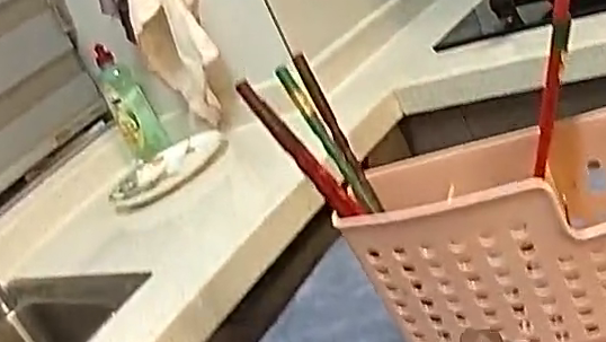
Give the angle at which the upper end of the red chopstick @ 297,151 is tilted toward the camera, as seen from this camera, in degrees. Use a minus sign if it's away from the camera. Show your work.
Ends: upper 238,82; lower 357,219
Axis, lower to upper (right, down, forward): [-0.66, -0.74, -0.12]
Result: 5
